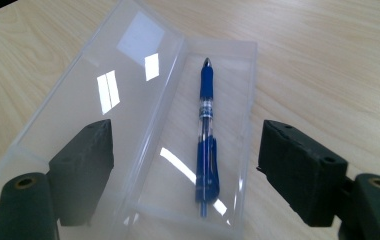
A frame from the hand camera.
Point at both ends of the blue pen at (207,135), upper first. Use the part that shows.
(205,58) and (208,216)
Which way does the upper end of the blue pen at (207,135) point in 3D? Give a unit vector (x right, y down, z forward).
(0.03, -0.85, 0.53)
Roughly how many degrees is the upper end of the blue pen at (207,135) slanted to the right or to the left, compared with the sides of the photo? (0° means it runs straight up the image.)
Left by 1°
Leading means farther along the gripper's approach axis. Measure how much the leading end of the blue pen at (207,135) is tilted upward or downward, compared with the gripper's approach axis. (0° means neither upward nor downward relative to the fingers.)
Up by 40°
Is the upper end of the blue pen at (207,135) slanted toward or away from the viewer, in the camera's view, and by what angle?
Away by 32°
